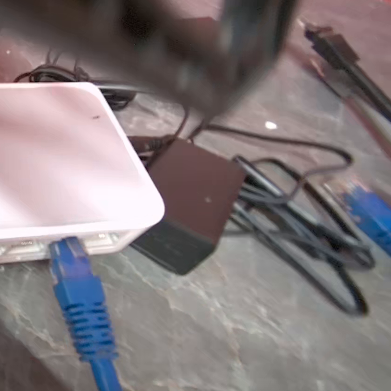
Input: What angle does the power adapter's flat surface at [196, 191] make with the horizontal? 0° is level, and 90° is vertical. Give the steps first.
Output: Normal (right, down, forward): (0.56, -0.54, -0.63)
Up: (0.59, -0.53, -0.62)
Result: 2°
